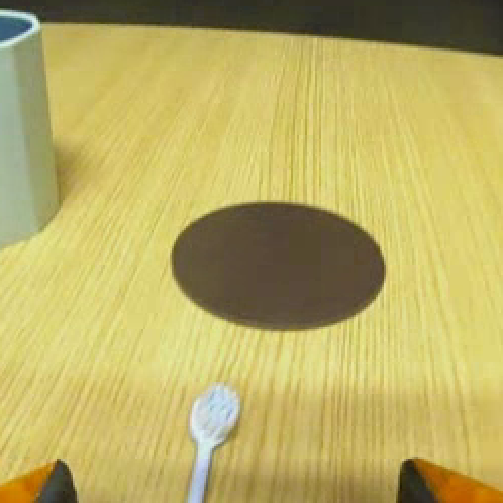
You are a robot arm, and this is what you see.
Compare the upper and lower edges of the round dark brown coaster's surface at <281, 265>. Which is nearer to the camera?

lower

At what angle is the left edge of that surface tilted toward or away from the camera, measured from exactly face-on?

toward by 6 degrees

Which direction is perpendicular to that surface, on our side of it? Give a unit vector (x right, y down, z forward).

(0.04, -0.79, -0.61)

